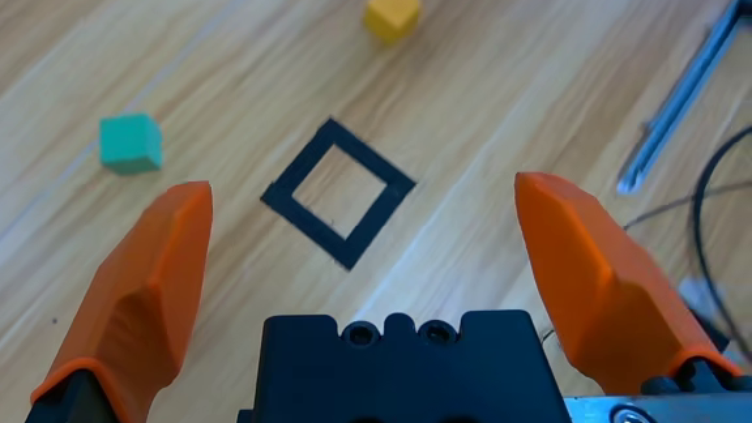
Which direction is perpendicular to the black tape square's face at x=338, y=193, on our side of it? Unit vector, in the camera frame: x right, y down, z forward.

(0.10, -0.21, -0.97)

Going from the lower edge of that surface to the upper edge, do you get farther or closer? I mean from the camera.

Farther.

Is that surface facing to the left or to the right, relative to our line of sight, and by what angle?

2 degrees right.

